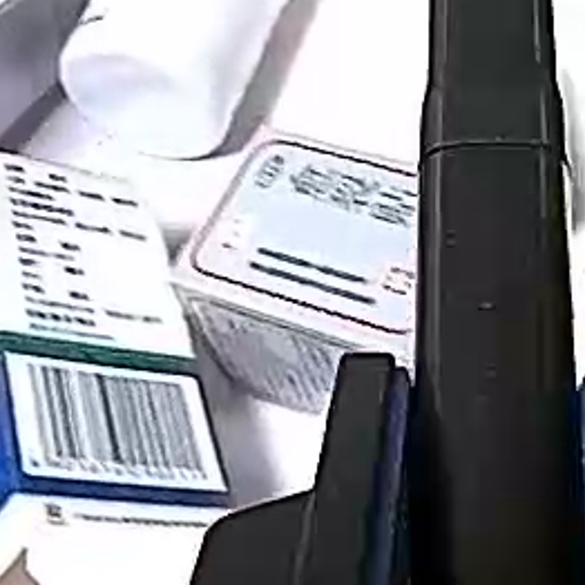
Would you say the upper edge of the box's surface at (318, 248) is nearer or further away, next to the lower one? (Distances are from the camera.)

further away

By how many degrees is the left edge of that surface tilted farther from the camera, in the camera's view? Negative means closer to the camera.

16

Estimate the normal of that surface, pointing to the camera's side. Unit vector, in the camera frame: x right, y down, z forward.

[-0.25, -0.53, -0.81]

